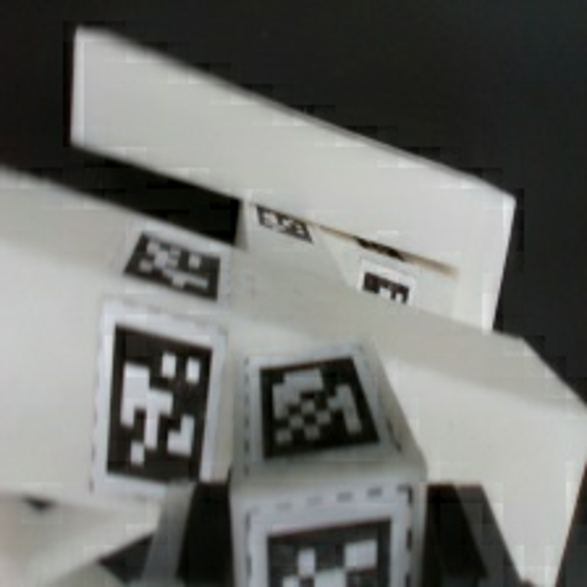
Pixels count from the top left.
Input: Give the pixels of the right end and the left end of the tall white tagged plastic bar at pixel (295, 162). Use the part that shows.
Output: (508, 239) and (73, 81)
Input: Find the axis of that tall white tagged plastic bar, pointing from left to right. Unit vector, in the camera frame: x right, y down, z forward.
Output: [0.97, 0.16, 0.21]
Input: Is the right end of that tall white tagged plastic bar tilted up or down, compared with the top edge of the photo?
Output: down
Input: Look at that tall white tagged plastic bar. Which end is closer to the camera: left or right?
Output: left
